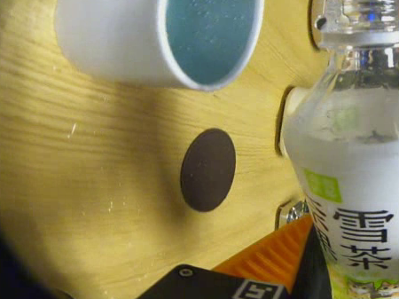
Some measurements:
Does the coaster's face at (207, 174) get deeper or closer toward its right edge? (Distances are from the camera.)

deeper

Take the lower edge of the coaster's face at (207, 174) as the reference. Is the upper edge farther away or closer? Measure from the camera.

closer

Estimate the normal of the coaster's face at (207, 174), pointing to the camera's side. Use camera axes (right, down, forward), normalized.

(0.76, 0.19, -0.62)

